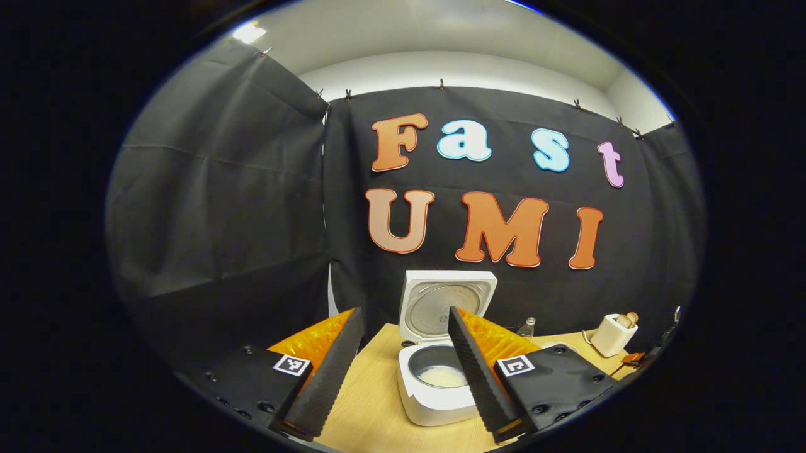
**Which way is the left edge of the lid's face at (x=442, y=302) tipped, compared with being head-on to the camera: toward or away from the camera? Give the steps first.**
Normal (right, down, forward): x=0.09, y=0.25, z=-0.96
Result: toward the camera

